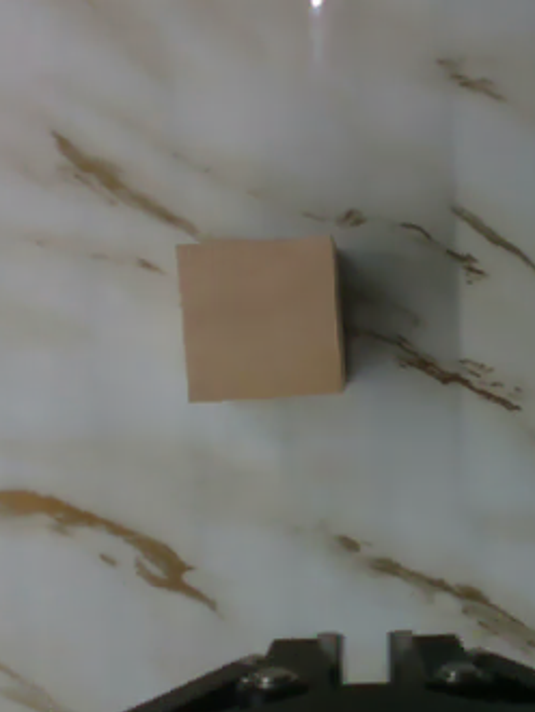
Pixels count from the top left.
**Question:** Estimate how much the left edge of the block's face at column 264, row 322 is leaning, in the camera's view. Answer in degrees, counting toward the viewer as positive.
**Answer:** -6

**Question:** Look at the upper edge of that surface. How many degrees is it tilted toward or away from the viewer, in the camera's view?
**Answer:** 1 degree toward.

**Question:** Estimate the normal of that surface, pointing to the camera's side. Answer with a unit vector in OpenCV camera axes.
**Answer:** [-0.10, 0.06, -0.99]

